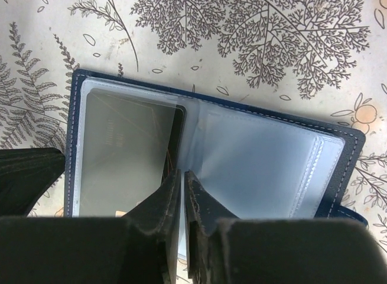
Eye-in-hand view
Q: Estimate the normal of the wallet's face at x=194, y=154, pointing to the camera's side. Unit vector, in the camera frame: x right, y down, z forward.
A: x=-0.12, y=0.22, z=-0.97
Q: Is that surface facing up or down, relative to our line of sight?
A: down
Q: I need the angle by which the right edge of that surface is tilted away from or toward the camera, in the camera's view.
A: toward the camera by 7°
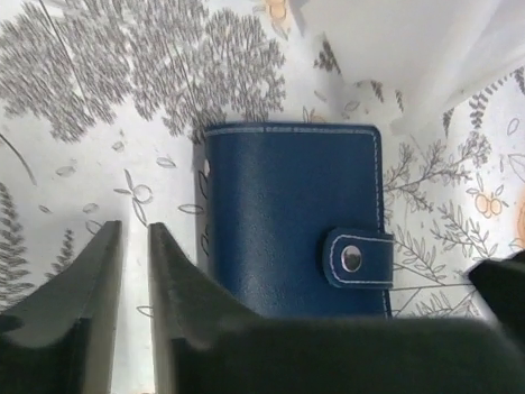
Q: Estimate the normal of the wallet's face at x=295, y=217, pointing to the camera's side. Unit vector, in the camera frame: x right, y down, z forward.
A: x=0.45, y=-0.03, z=-0.89
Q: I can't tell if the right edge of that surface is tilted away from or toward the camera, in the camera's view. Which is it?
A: away from the camera
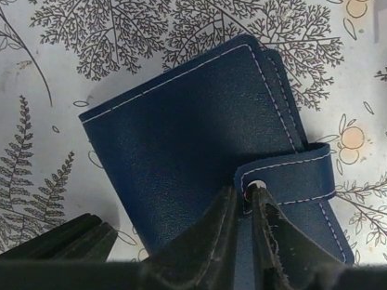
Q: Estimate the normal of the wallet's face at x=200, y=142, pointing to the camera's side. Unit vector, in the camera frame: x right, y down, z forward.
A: x=-0.11, y=0.25, z=-0.96
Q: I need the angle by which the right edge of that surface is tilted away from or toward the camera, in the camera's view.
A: toward the camera by 5°
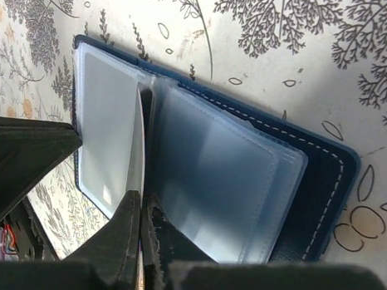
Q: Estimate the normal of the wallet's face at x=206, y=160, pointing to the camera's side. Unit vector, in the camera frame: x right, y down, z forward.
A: x=-0.70, y=0.17, z=-0.70
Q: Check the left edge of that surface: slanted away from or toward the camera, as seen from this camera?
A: away from the camera
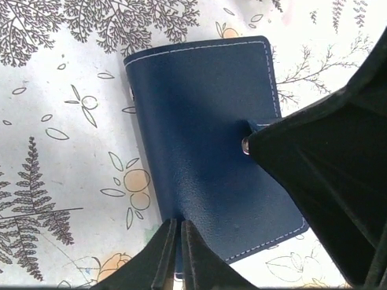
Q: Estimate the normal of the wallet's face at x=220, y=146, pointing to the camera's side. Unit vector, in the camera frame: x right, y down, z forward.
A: x=0.46, y=-0.06, z=-0.89
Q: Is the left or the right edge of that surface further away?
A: the right edge
